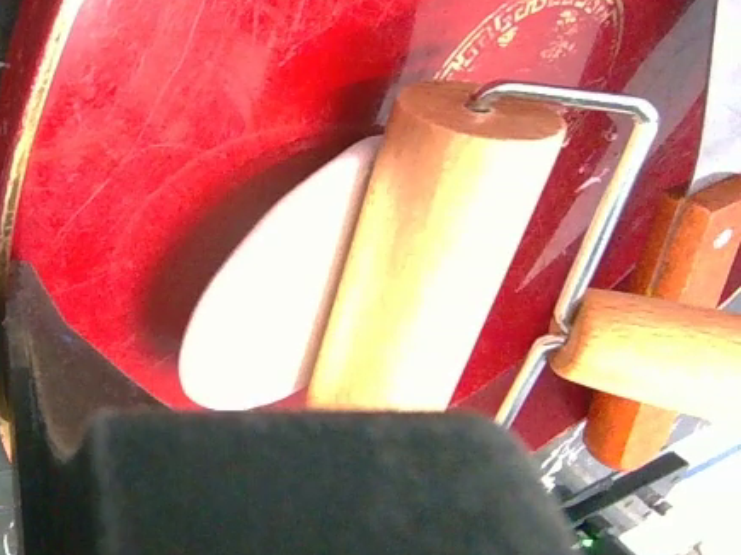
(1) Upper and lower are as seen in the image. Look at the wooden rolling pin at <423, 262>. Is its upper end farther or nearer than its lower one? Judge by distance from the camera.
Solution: nearer
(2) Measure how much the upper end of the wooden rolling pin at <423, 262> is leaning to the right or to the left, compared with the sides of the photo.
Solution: 22 degrees right
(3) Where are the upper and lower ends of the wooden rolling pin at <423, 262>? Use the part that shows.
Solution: <491, 90> and <356, 427>
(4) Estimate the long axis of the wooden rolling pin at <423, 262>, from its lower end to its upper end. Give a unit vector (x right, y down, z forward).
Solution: [0.30, -0.83, -0.47]
